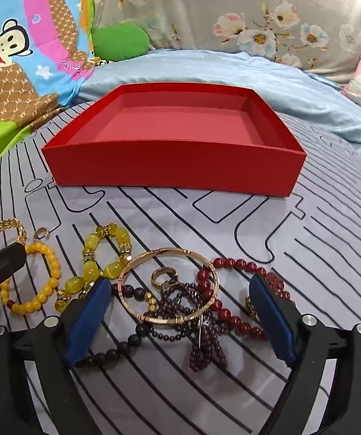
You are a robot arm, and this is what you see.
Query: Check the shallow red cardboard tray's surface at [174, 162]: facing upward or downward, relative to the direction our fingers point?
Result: downward
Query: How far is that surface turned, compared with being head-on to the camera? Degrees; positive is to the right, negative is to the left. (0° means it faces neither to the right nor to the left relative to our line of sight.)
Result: -7
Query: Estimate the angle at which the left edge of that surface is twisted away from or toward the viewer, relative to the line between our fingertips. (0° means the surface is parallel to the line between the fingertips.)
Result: away from the viewer by 5°
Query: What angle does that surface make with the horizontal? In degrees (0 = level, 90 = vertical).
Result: 89°
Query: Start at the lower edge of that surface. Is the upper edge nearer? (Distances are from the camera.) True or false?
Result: true
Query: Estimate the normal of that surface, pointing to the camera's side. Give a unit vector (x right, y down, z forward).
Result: [-0.08, 0.77, -0.63]
